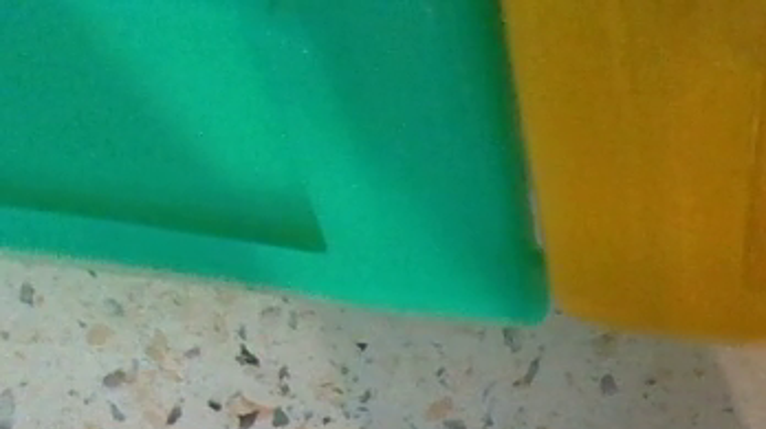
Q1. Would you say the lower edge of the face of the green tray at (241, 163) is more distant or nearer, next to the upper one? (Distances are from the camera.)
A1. more distant

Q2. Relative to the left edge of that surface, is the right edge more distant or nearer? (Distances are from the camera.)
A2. nearer

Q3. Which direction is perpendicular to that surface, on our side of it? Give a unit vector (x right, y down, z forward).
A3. x=-0.40, y=0.51, z=-0.76

